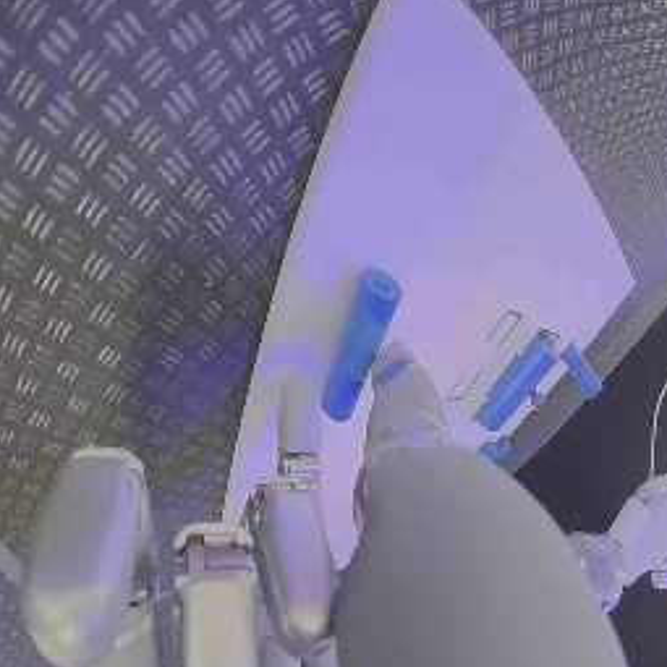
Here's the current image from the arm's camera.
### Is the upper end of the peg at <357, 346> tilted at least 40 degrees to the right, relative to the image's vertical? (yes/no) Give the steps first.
Ends: upper <386, 274>; lower <329, 417>
Result: No.

